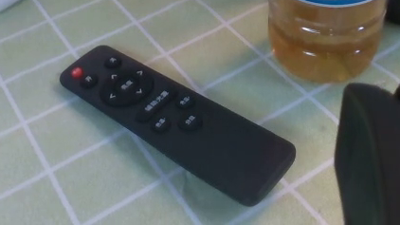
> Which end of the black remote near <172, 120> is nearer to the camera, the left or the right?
the right end
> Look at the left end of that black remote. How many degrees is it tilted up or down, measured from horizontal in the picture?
up by 32 deg
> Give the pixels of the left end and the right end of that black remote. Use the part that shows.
<70, 58> and <280, 186>
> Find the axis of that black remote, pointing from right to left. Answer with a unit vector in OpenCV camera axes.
x=-0.75, y=-0.42, z=0.51
